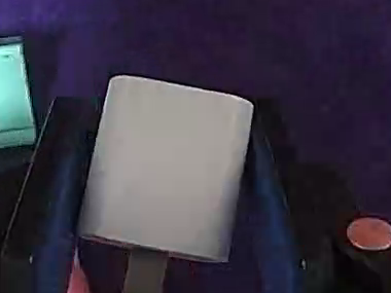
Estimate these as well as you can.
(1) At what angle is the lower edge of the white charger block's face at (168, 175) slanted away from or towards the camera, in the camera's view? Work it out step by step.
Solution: Normal (right, down, forward): (0.15, -0.07, -0.99)
Result: Towards by 1 degree.
